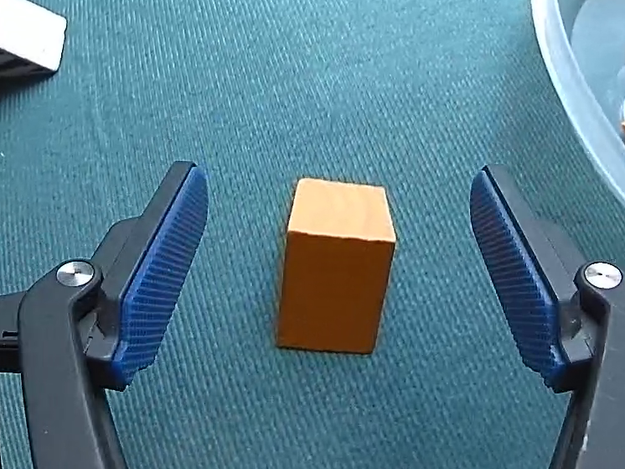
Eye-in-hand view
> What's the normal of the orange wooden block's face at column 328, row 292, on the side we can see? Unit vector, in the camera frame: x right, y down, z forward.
[-0.05, 0.55, -0.83]
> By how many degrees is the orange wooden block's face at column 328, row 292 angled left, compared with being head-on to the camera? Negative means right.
1
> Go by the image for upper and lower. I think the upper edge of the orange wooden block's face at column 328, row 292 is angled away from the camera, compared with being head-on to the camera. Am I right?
No.
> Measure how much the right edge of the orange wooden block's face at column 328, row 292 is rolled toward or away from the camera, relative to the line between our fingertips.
Toward by 1 degree.
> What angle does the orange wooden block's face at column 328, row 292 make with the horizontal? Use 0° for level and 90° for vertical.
51 degrees.
